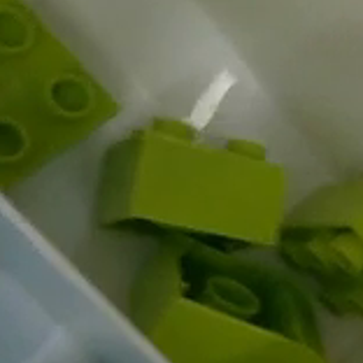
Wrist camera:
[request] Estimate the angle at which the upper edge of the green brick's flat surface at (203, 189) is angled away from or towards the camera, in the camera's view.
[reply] Away by 7 degrees.
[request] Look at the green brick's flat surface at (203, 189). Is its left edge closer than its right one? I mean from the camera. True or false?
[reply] True.
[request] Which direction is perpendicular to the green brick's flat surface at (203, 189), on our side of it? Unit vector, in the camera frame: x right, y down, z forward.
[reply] [0.26, -0.13, -0.96]
